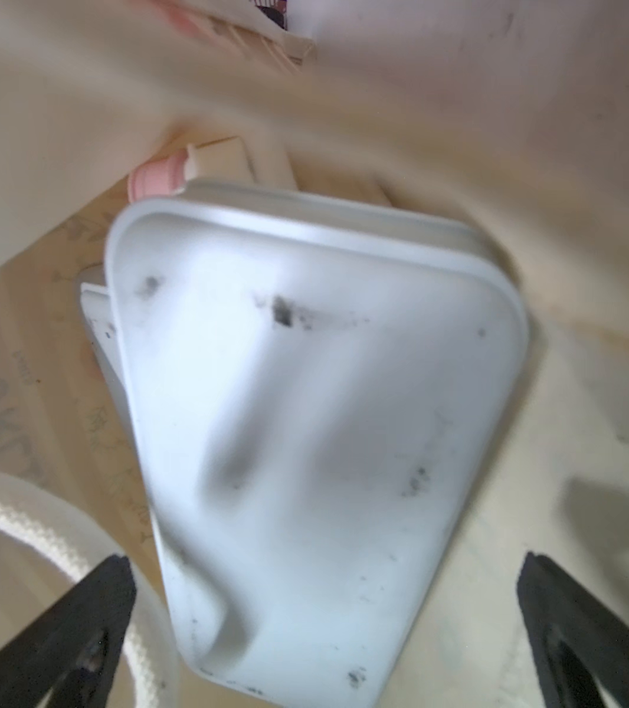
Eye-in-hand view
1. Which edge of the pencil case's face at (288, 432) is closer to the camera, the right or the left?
Right.
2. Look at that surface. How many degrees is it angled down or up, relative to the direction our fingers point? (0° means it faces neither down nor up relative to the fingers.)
3 deg down.
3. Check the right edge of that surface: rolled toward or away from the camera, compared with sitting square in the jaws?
Toward.
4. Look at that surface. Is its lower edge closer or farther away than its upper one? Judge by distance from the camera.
Farther away.
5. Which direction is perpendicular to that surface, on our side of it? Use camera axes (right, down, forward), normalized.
[-0.21, 0.49, -0.84]
